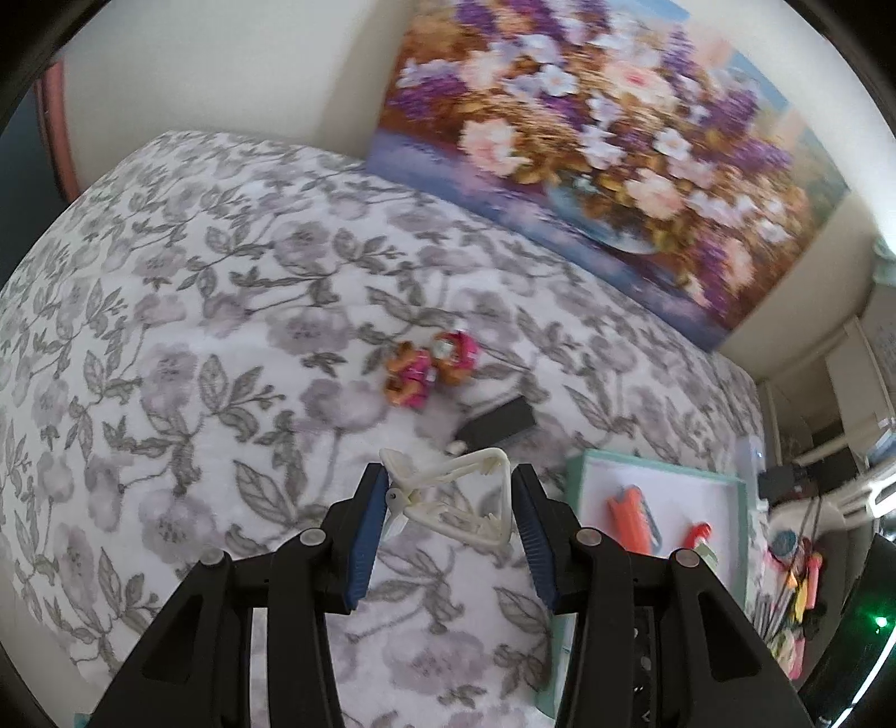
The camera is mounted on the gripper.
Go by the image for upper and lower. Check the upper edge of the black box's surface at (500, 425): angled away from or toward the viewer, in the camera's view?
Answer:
Away
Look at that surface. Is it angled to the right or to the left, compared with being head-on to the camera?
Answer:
Right
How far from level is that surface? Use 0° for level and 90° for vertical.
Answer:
6 deg
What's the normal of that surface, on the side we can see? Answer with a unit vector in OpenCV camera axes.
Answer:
[0.19, -0.44, -0.88]
